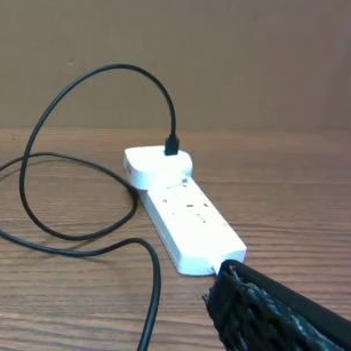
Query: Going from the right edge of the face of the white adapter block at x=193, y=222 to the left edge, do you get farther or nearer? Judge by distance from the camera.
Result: Nearer
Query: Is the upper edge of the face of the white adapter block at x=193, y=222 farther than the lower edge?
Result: Yes
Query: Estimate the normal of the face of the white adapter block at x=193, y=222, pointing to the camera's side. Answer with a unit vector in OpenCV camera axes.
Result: (0.12, -0.84, -0.53)
